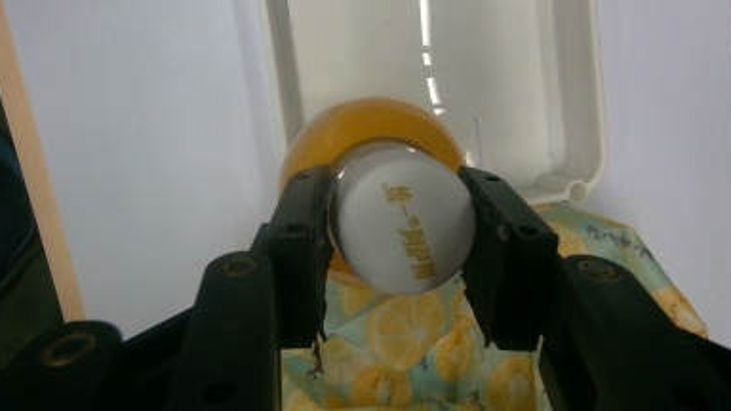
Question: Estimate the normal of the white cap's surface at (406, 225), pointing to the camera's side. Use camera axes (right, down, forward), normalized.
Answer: x=0.09, y=0.13, z=-0.99

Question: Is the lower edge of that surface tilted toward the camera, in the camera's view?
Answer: no

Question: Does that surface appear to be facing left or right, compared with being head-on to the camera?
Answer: right

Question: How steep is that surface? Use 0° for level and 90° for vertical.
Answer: 5°

